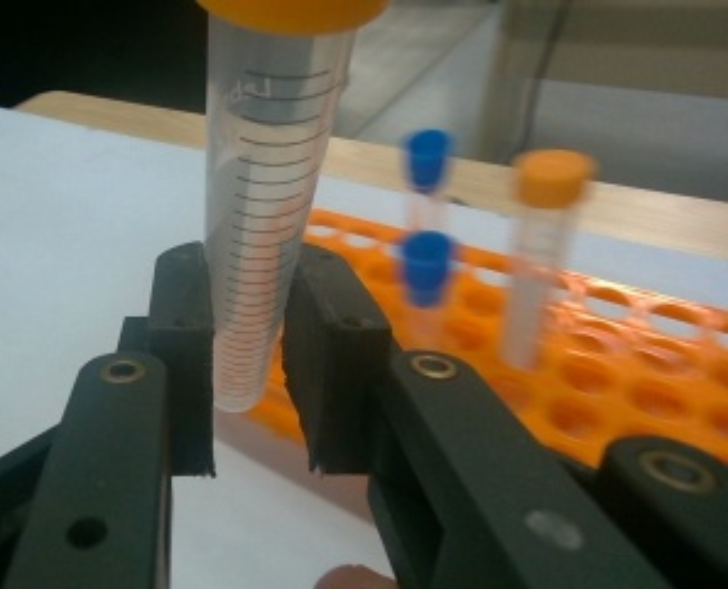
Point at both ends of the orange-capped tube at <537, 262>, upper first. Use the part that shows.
<559, 150> and <516, 367>
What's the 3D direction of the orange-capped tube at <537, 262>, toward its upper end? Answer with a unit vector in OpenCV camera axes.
(-0.04, -0.75, -0.66)
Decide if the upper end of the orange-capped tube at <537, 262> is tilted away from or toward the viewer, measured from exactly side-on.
toward
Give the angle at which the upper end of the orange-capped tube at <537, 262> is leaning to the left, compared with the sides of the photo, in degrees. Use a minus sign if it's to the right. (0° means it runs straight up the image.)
-11
